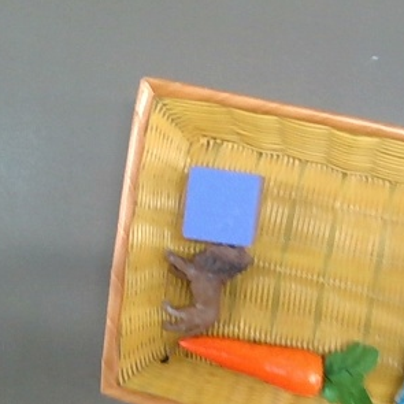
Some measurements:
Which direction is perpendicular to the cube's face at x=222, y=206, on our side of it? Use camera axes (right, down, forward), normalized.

(-0.15, 0.01, -0.99)

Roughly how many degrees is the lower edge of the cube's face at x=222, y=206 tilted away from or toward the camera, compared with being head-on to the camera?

1 degree away from the camera

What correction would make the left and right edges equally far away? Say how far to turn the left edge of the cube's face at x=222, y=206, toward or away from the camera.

turn it 7 degrees toward the camera

